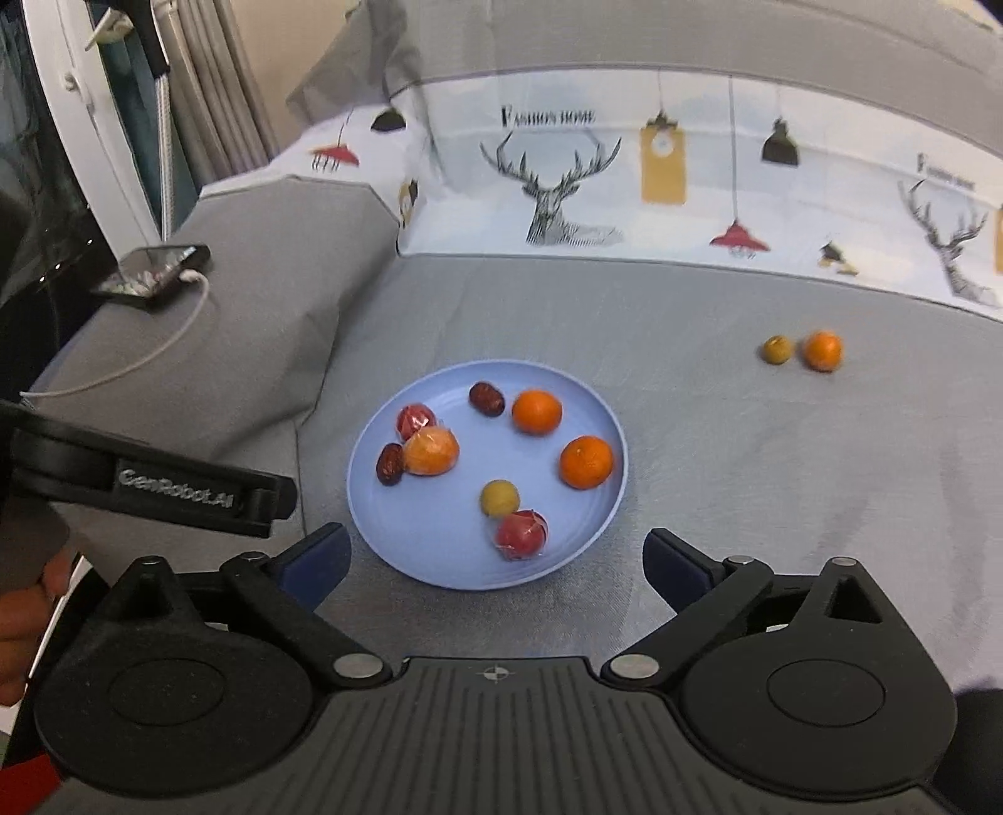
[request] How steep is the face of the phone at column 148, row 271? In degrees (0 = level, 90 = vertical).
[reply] 4 deg
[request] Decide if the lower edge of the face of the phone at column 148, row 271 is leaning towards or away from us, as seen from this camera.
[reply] towards us
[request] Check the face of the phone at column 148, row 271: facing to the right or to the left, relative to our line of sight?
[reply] to the left
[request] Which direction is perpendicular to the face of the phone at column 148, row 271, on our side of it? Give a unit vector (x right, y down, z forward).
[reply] (-0.07, -0.65, -0.76)
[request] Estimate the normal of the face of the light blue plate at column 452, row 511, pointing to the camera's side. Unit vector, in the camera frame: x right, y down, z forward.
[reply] (-0.14, -0.66, -0.74)
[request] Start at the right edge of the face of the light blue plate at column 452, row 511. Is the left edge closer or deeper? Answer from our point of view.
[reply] deeper
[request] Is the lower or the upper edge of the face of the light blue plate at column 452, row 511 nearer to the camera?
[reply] the lower edge
